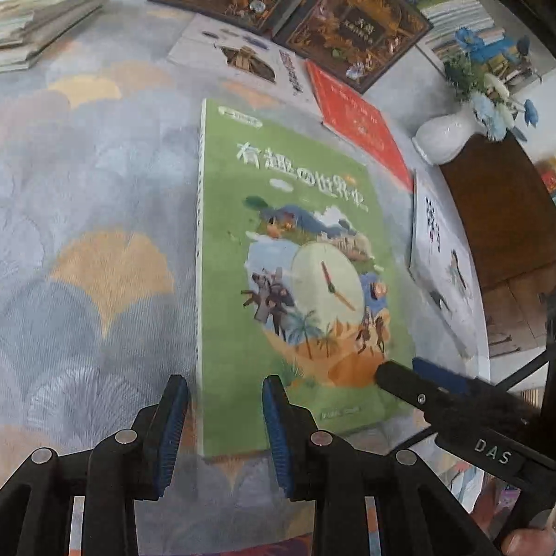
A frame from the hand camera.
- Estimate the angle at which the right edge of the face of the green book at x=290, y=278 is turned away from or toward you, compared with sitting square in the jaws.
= 22 deg away from me
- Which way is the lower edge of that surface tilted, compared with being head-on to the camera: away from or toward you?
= Toward me
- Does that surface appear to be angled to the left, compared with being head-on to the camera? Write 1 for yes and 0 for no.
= 0
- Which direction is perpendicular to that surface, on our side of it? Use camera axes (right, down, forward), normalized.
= [0.55, -0.34, -0.76]
